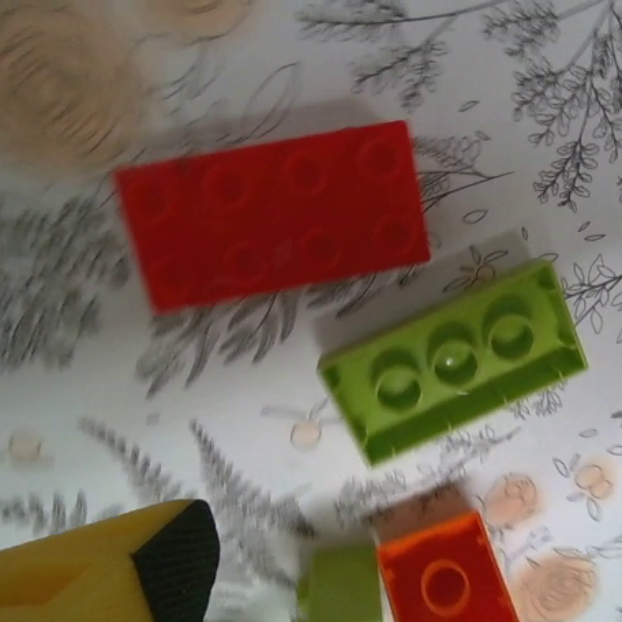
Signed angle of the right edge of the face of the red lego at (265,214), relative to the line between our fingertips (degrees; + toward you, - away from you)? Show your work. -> Normal (right, down, forward): [-0.07, 0.23, -0.97]
Line between the fingertips: [0.98, -0.02, -0.21]
Result: -8
